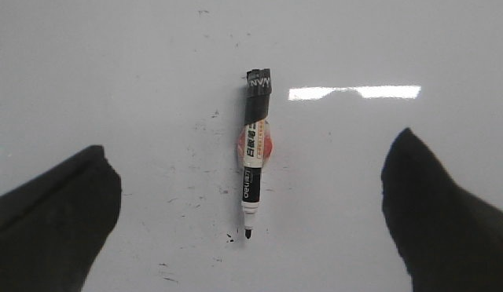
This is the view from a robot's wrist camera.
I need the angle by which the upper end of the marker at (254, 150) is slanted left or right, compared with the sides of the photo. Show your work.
Ends: upper (259, 68); lower (248, 238)
Result: Right by 4 degrees.
